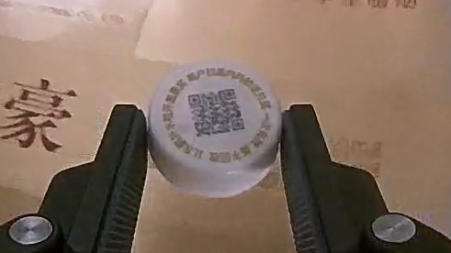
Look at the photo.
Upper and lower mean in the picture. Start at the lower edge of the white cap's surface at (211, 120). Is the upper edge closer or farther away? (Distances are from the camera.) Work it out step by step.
Normal (right, down, forward): x=-0.04, y=-0.30, z=-0.95
Result: Farther away
